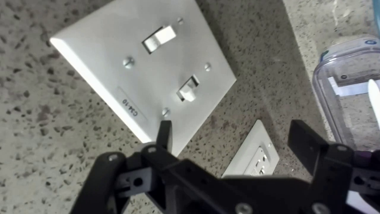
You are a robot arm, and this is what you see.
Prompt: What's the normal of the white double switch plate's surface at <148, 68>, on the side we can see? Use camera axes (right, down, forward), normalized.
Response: [0.66, 0.00, -0.75]

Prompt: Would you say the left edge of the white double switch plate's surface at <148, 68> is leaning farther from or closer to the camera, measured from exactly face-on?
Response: Closer to the camera

